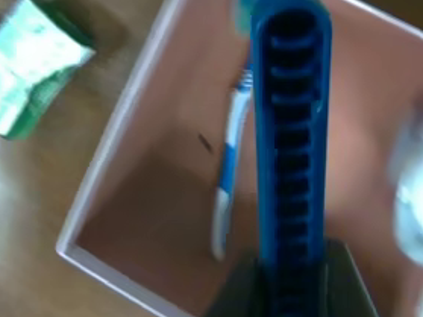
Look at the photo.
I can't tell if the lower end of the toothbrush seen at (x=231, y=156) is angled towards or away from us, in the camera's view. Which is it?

Away

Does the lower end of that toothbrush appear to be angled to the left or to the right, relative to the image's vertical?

Left

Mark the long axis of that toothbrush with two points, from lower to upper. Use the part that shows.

(x=214, y=259) and (x=247, y=58)

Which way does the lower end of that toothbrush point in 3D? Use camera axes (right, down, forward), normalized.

[-0.15, 0.97, 0.21]

